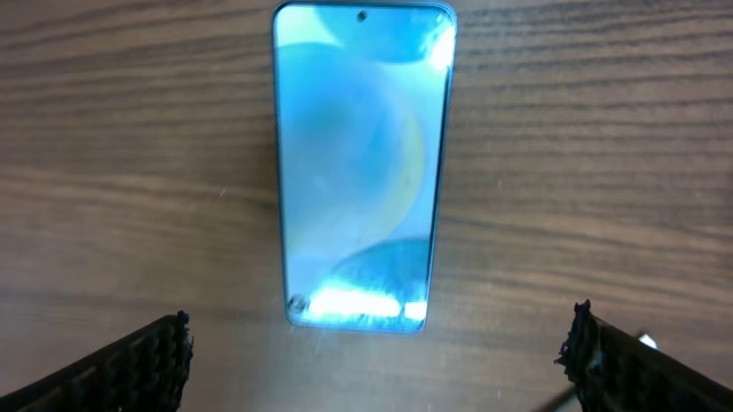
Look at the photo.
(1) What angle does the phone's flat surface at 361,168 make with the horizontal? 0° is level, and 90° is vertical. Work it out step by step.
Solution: Normal (right, down, forward): x=-0.06, y=0.34, z=-0.94
Up: x=-0.05, y=0.34, z=-0.94
Result: 0 degrees
